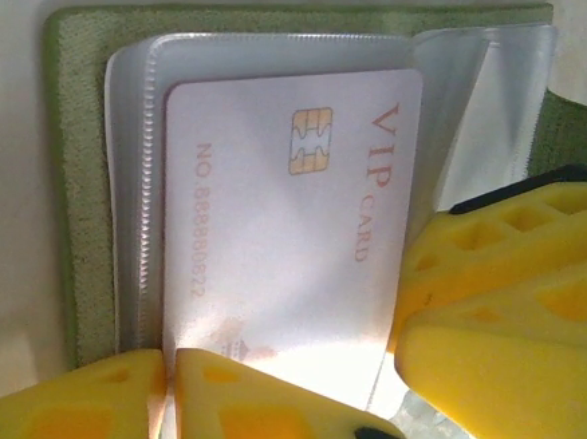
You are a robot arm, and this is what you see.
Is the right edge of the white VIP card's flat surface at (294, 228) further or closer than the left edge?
Further

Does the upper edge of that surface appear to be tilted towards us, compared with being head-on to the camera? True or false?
True

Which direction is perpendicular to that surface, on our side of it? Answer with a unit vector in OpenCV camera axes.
[0.63, 0.34, -0.70]

